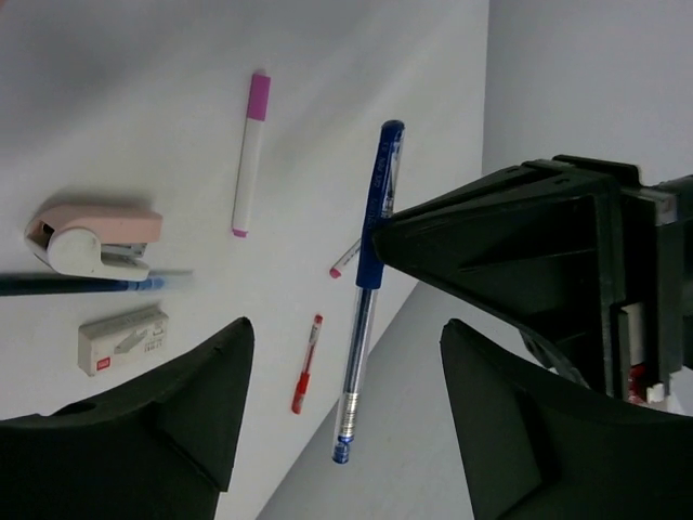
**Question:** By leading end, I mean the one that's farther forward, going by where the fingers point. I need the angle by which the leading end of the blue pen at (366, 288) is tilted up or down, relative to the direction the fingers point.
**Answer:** Up by 55°.

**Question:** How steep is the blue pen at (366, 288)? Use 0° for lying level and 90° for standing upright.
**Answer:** 10°.

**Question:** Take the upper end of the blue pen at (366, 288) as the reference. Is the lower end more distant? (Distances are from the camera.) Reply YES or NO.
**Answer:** YES

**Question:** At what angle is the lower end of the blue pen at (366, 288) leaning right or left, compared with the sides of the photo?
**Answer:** Left by 8°.

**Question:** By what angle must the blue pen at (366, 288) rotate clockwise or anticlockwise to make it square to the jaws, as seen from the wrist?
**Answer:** Turn it anticlockwise by 9°.

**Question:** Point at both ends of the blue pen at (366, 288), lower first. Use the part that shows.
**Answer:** (341, 463) and (390, 119)

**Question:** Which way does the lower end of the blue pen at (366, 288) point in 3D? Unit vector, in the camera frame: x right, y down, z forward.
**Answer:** (-0.12, 0.97, 0.23)

